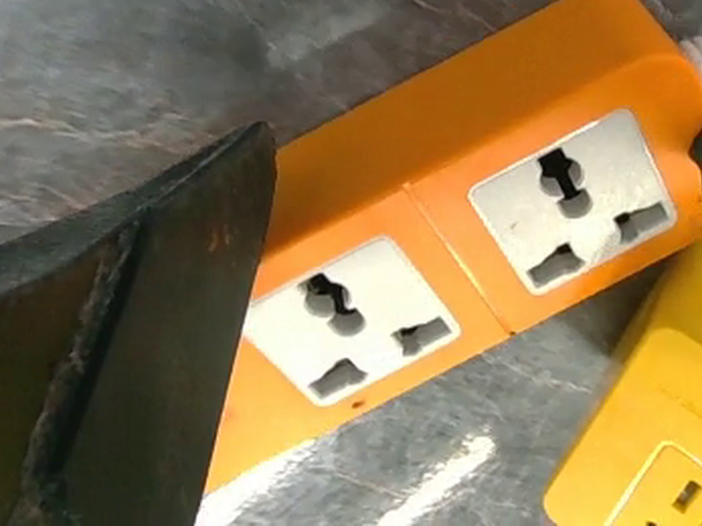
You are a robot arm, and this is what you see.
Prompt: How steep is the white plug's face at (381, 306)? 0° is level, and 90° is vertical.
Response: 2°.

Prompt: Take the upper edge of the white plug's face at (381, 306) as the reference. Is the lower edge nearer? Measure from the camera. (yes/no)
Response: No.

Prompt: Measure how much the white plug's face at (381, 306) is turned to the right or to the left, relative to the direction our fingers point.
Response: Right by 12°.

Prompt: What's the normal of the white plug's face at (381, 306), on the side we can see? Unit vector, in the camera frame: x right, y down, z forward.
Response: (0.06, 0.70, -0.71)

